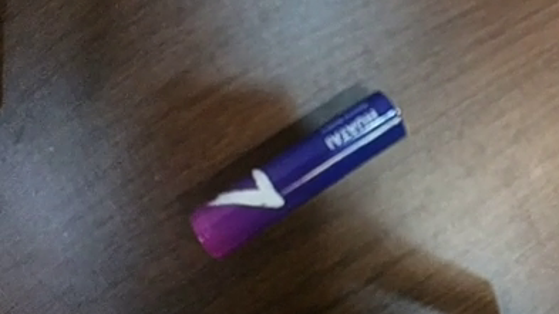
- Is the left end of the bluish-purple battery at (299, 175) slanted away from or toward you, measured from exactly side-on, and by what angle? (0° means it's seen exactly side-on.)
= away from me by 3 degrees
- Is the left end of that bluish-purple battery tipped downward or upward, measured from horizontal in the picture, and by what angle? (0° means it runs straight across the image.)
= downward by 33 degrees
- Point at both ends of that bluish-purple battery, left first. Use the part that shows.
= (200, 241) and (399, 110)
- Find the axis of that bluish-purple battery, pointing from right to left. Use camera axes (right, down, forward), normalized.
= [-0.84, 0.54, 0.06]
